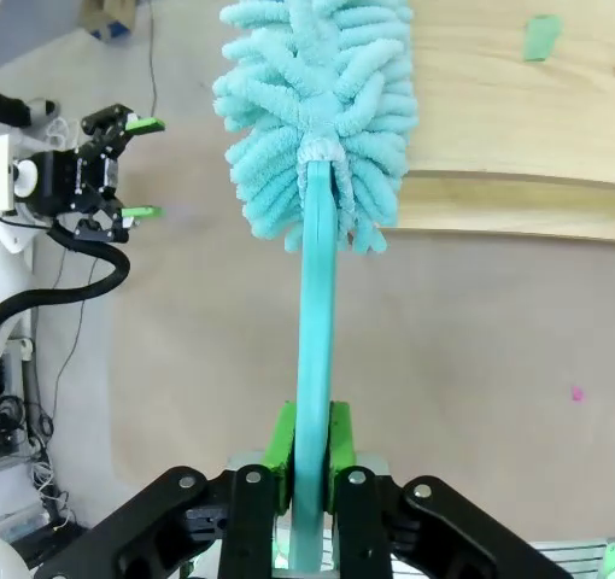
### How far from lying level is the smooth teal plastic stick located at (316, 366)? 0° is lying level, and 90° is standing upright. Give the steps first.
Ends: lower (304, 571); upper (323, 162)
Axis, upper to lower (right, down, forward): x=-0.04, y=0.99, z=-0.11
Up: x=-0.25, y=-0.02, z=-0.97
Result: 6°.

